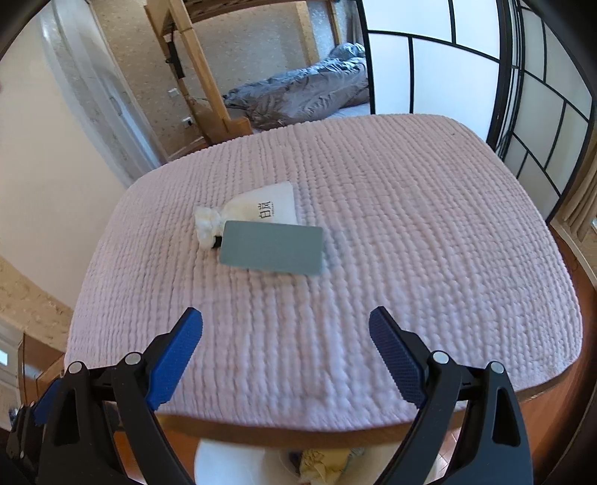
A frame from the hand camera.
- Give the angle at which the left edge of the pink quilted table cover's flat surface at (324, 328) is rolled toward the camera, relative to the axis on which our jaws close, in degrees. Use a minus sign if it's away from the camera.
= -13
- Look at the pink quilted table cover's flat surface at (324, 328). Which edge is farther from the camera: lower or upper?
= Upper
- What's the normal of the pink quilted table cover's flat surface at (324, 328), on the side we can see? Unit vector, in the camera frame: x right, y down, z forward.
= (-0.18, -0.58, -0.80)
